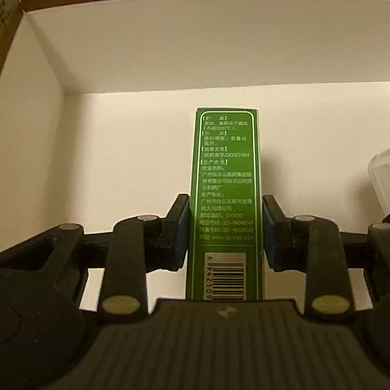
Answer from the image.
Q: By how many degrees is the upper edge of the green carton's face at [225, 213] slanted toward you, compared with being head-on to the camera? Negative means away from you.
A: -17
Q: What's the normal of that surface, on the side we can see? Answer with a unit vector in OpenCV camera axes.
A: [-0.05, -0.34, -0.94]
